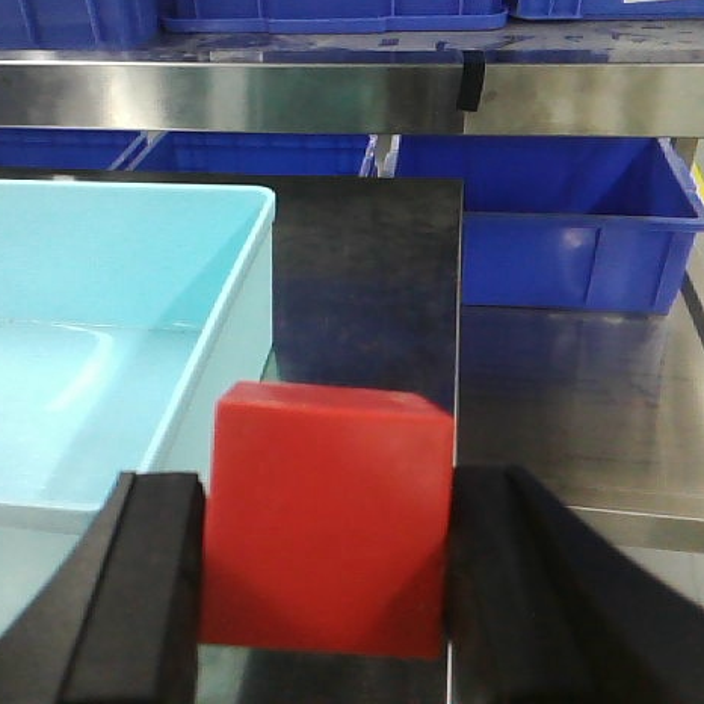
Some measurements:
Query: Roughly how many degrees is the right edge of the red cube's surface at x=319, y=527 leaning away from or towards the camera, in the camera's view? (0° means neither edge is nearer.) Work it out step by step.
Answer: Normal (right, down, forward): (0.08, 0.22, -0.97)
Result: Away from the camera by 3°.
